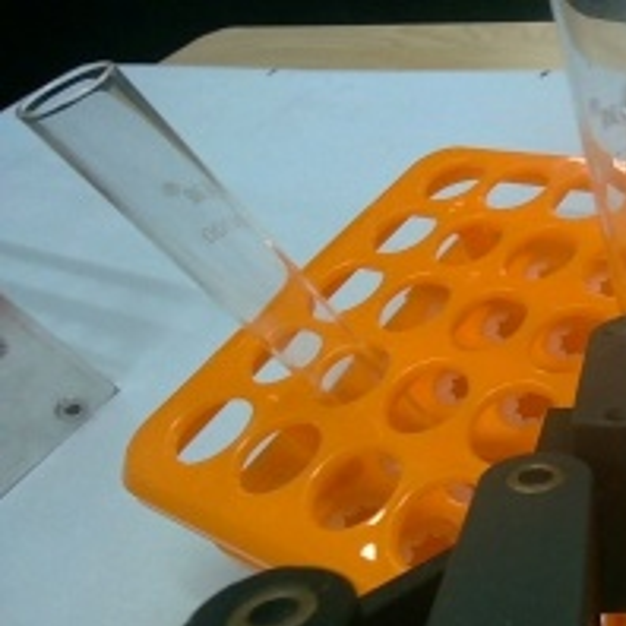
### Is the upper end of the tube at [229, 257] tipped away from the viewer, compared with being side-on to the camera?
No.

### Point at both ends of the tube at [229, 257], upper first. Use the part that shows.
[57, 80] and [360, 394]

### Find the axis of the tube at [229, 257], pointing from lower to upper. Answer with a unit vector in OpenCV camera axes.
[-0.53, -0.66, -0.53]

